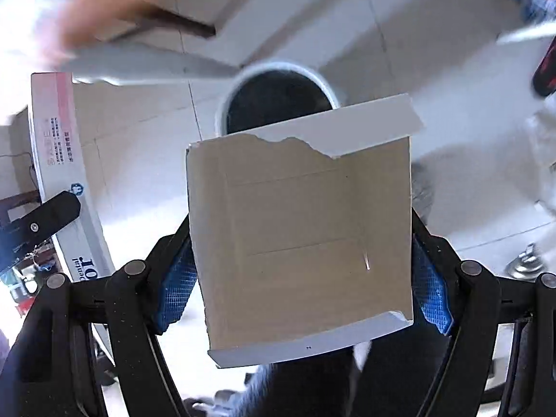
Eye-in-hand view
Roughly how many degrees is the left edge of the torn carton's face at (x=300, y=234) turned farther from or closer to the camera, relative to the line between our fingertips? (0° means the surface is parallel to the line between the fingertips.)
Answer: closer by 4°
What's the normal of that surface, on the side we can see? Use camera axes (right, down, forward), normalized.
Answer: (0.00, 0.00, -1.00)
